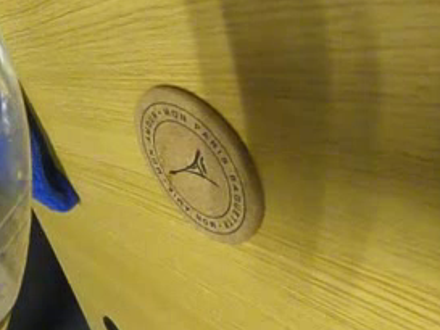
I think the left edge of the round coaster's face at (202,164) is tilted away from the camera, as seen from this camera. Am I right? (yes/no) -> Yes
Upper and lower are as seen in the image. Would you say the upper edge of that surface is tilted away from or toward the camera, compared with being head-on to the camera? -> Toward
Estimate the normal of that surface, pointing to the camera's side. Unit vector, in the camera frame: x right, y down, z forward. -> x=-0.70, y=0.47, z=-0.53
